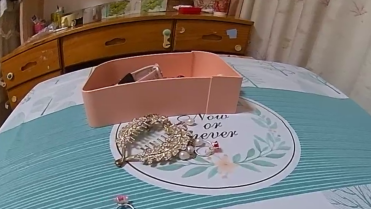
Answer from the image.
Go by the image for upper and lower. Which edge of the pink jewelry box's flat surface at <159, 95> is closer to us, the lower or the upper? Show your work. Normal (right, down, forward): (0.16, 0.44, -0.88)
Result: the upper edge
